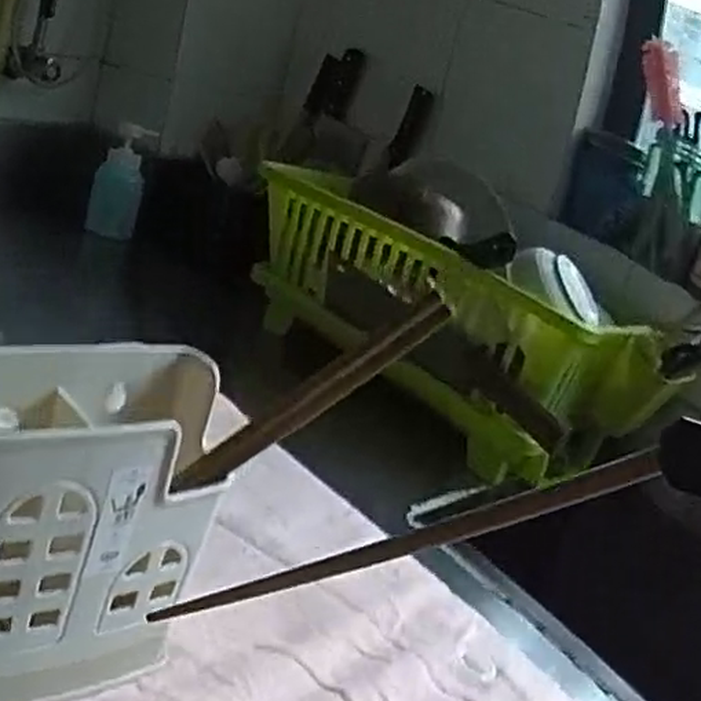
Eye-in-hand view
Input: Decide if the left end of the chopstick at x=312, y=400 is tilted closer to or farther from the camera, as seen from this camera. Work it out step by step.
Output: Ends: left x=172, y=492; right x=448, y=306
Axis, right to left (right, down, forward): (-0.83, 0.56, 0.10)
Result: farther
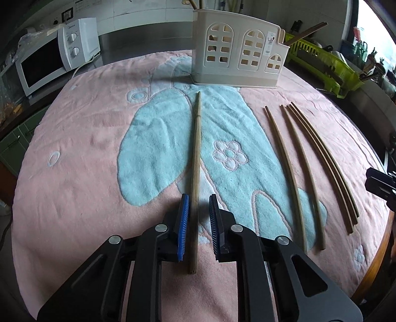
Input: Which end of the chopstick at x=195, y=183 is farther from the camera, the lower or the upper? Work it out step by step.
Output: Ends: upper x=199, y=91; lower x=192, y=273
Axis, lower to upper (right, down, forward): (0.03, -0.82, 0.56)
Result: upper
